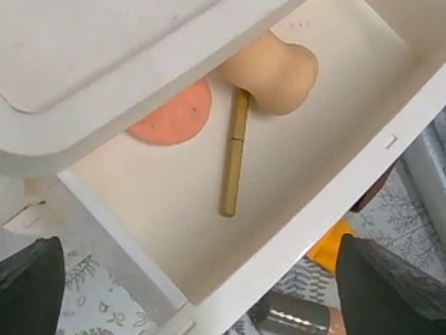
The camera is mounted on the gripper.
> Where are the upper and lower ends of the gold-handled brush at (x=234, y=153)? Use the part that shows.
(x=243, y=88) and (x=226, y=217)
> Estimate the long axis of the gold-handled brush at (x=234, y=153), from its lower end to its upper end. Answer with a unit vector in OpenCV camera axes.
(0.13, -0.92, 0.37)
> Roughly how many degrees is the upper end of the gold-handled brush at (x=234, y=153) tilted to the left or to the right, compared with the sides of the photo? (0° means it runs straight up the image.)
To the right by 7°.
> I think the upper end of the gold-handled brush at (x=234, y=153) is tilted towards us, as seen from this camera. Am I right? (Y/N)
N
